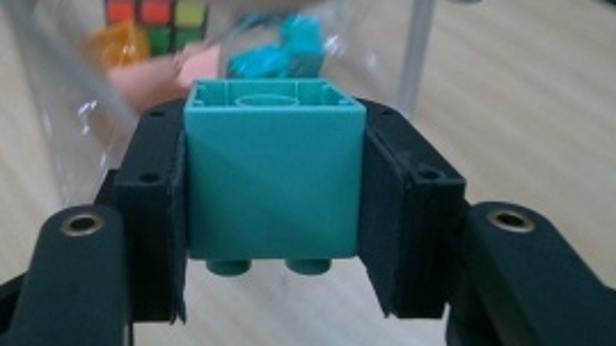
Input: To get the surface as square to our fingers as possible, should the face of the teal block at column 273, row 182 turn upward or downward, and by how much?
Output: turn it downward by 9°
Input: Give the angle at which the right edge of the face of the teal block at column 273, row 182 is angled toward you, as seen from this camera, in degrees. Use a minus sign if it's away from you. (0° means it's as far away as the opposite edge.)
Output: -5
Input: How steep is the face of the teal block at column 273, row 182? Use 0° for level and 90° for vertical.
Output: 51°
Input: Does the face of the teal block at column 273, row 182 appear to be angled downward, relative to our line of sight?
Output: yes
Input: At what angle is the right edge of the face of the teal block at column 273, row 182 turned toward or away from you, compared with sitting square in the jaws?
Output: 0°
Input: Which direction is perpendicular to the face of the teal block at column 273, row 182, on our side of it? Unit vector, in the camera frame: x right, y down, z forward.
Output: x=0.16, y=0.29, z=-0.94
